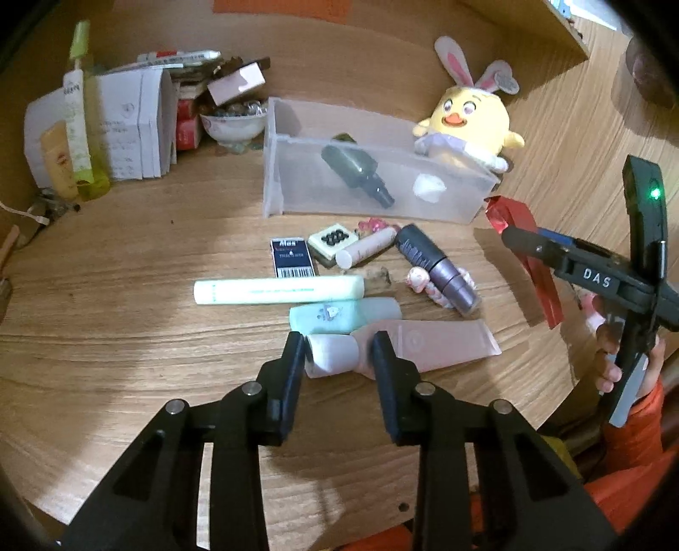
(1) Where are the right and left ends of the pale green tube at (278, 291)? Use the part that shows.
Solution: (364, 288) and (193, 293)
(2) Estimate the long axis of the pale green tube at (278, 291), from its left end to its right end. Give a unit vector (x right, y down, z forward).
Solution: (0.98, -0.03, 0.17)
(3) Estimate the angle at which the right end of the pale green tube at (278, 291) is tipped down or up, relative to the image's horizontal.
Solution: 2° up
